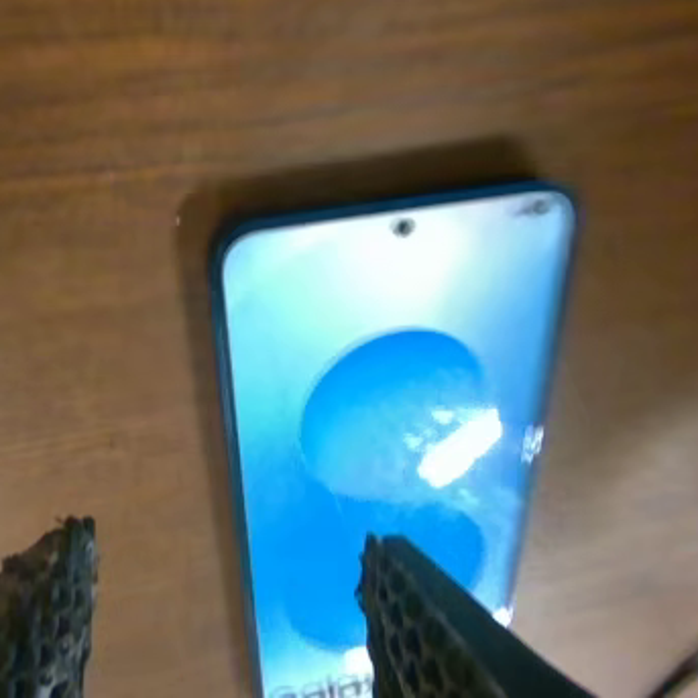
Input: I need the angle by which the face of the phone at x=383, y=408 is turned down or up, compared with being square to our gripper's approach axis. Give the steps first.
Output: Normal (right, down, forward): x=0.34, y=0.49, z=-0.80
Fingers: x=-0.14, y=-0.46, z=0.88
Result: 3 degrees down.
